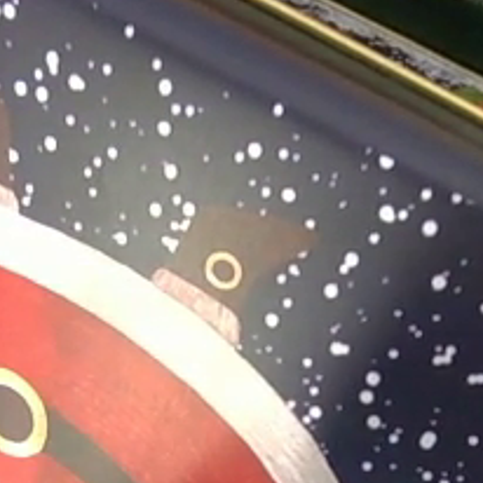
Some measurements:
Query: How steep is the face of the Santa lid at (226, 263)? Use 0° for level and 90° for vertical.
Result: 2 degrees.
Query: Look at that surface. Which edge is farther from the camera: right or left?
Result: Left.
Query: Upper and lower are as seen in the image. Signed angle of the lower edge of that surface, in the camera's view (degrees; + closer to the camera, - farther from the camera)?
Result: -11
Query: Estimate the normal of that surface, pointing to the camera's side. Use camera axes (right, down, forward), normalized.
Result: x=-0.42, y=0.15, z=-0.89
